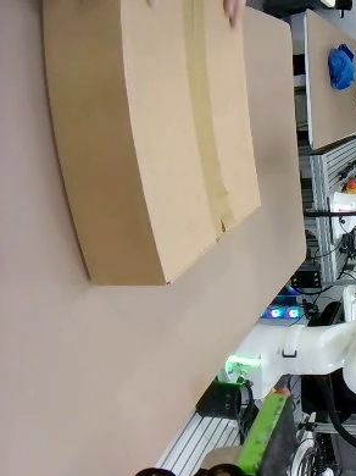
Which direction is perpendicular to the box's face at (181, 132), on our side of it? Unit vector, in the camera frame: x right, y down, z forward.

x=0.84, y=-0.01, z=-0.54

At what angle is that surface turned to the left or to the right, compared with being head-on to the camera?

right by 58°

